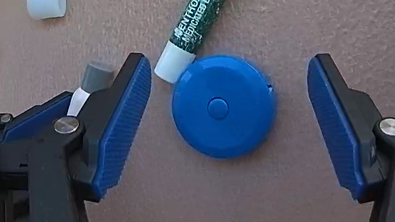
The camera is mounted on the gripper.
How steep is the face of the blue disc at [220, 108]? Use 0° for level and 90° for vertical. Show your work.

Normal (right, down, forward): [-0.32, 0.20, -0.93]
Up: [-0.42, 0.10, -0.90]
Result: 8 degrees

